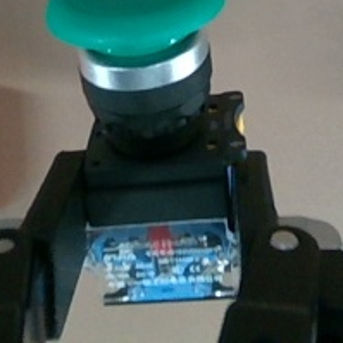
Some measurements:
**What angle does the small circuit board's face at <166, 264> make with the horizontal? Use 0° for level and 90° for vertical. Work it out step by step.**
Normal (right, down, forward): (-0.04, 0.63, -0.78)
Up: (-0.08, 0.67, -0.74)
Result: 4°

